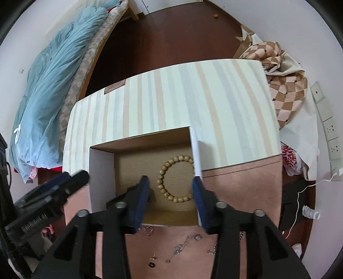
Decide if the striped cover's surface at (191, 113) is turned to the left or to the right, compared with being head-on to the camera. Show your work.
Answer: Normal (right, down, forward): x=-0.28, y=-0.24, z=-0.93
Result: left
